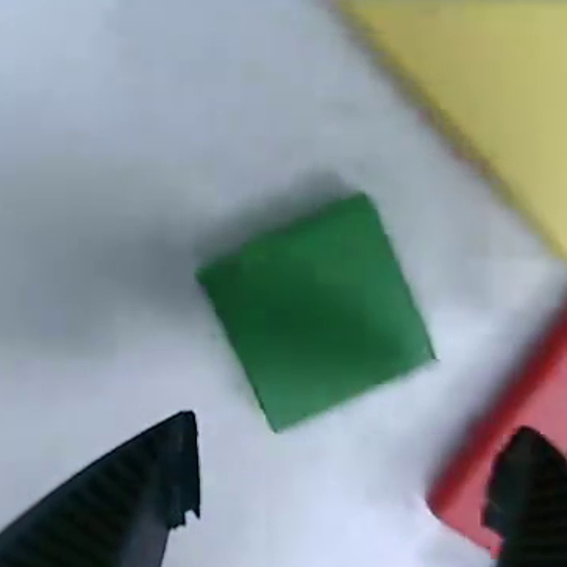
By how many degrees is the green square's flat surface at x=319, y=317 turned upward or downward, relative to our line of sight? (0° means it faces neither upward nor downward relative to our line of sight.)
Downward by 13 degrees.
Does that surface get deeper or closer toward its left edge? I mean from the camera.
Closer.
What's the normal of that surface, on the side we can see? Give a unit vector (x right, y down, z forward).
(0.14, 0.17, -0.98)
